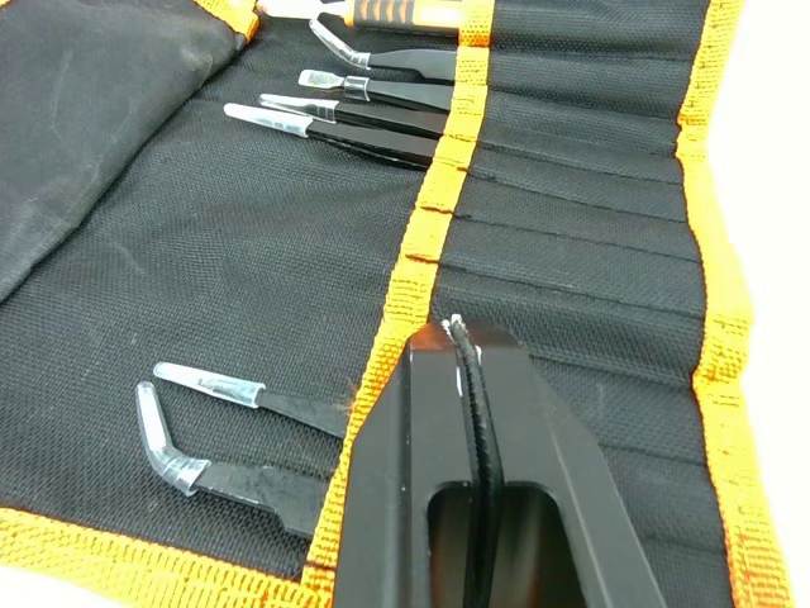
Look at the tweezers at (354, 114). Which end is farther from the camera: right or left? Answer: Left
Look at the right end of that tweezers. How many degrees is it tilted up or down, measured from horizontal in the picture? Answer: Down by 9°
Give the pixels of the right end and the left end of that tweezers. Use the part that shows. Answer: (445, 127) and (259, 100)
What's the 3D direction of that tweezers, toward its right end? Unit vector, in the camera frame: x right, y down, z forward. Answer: [0.95, 0.22, -0.20]
